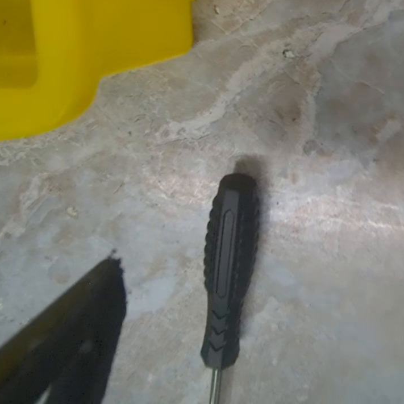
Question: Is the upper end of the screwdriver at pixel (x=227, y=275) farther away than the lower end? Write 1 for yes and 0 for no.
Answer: 0

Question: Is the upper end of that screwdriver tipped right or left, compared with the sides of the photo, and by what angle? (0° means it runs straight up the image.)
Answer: 6° right

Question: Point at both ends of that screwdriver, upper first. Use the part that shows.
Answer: (x=238, y=173) and (x=212, y=403)

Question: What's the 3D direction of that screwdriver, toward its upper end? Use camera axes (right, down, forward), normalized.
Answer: [0.05, -0.87, -0.49]

